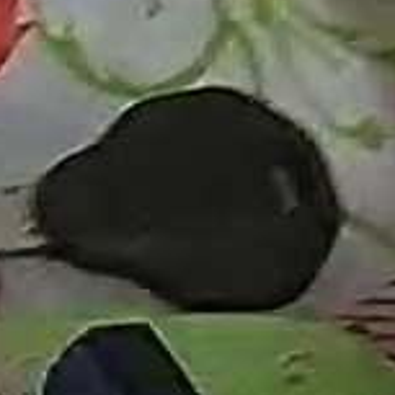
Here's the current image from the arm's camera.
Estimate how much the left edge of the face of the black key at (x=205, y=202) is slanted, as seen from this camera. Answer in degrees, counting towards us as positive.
21
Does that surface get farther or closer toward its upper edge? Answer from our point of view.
Farther.
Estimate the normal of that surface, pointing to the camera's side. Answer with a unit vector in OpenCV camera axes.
[0.31, -0.50, -0.81]
